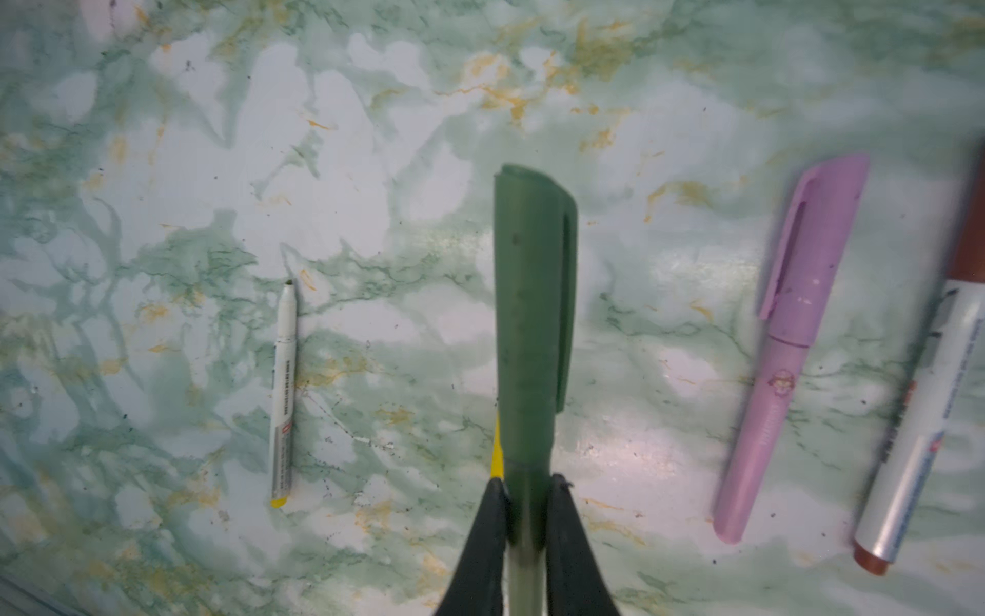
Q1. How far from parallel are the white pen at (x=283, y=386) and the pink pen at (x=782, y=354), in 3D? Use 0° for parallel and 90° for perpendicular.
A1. 4°.

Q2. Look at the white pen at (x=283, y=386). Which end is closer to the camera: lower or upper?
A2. Upper.

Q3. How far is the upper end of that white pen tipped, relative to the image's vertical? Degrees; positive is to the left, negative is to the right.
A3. -3

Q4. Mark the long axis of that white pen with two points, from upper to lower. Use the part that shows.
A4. (x=288, y=279) and (x=277, y=507)

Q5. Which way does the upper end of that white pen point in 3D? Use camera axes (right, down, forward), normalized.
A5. x=0.17, y=-0.95, z=-0.24

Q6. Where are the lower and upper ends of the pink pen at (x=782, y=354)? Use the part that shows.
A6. (x=727, y=543) and (x=838, y=154)

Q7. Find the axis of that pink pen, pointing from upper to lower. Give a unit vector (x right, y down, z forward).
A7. x=-0.11, y=0.96, z=0.24

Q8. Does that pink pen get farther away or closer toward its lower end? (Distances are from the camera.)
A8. Farther away.

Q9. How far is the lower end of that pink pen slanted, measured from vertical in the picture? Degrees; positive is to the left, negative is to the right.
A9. 16

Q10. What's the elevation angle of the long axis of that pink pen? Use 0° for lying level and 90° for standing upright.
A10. 0°.

